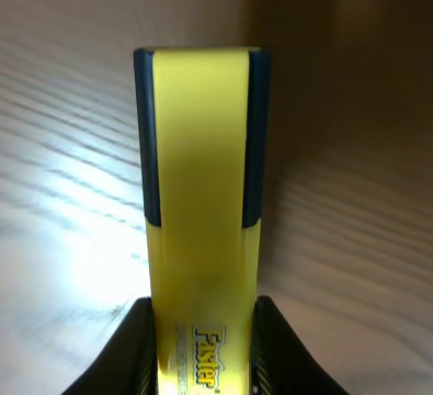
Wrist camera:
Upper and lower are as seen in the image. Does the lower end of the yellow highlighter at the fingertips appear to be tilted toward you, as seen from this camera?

no

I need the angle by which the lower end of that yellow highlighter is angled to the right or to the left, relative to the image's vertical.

1 deg to the left

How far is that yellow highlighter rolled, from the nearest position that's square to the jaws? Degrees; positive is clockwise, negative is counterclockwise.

1

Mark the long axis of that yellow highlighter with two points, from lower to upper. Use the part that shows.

[198, 394] and [204, 48]

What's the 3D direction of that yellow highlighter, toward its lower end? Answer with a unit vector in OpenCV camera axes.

[-0.03, 0.95, 0.31]

